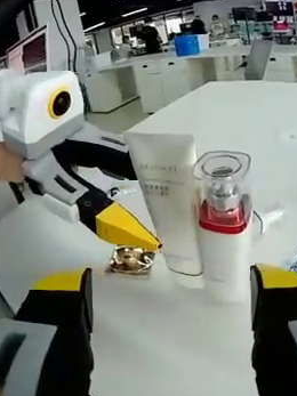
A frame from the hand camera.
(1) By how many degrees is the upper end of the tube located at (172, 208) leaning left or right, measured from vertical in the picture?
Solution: 11 deg left
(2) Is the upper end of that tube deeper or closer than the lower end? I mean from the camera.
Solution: Closer
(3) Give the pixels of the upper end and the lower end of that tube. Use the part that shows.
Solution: (156, 125) and (189, 289)
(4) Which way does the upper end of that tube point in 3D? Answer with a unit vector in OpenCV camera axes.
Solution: x=-0.21, y=-0.82, z=-0.53
